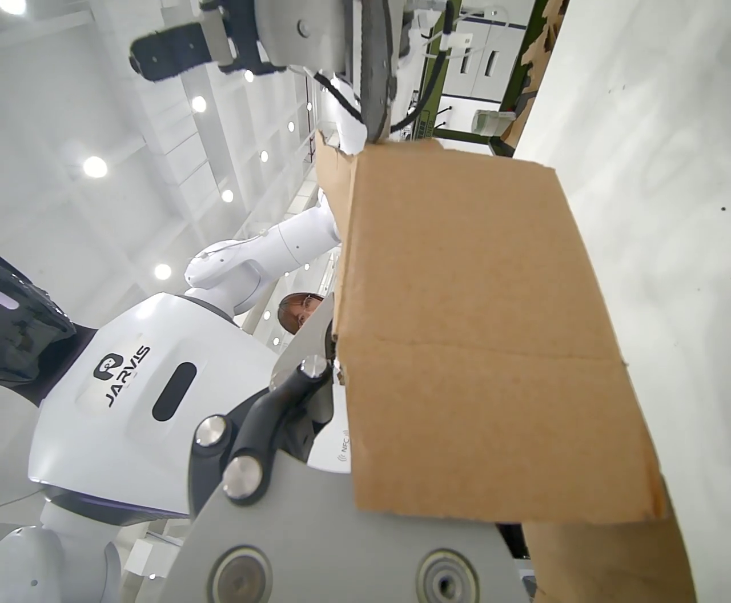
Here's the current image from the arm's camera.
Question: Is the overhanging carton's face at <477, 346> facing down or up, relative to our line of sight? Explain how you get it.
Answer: Normal (right, down, forward): x=0.00, y=-0.44, z=-0.90
Result: up

